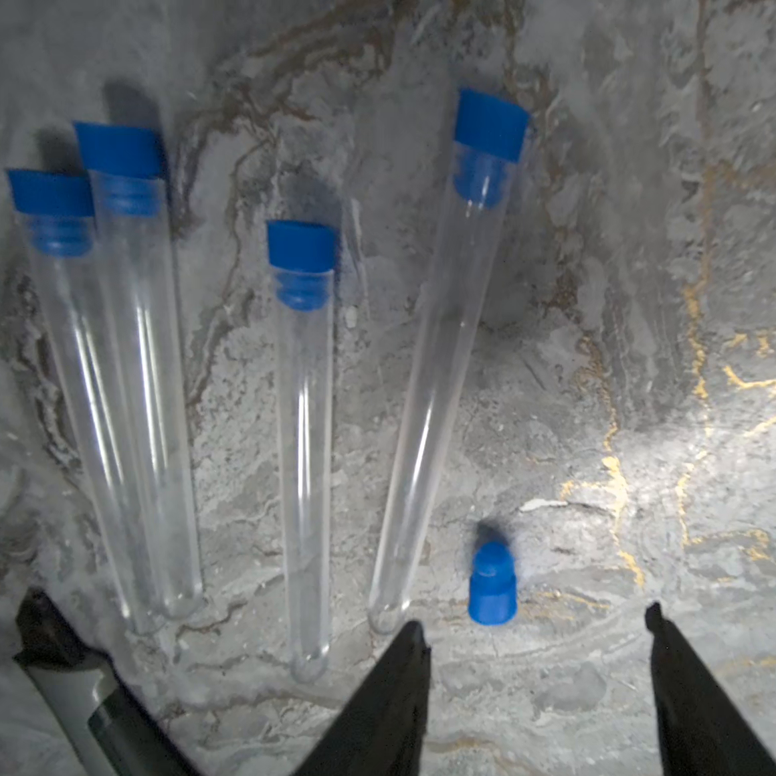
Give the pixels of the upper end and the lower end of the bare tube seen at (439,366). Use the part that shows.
(498,98) and (381,633)
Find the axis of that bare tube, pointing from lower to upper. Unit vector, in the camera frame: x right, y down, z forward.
(0.16, -0.89, -0.43)
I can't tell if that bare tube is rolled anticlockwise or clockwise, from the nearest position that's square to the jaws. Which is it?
Clockwise
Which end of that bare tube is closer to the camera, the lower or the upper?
The upper end
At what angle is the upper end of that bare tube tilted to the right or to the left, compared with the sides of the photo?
To the right by 12°
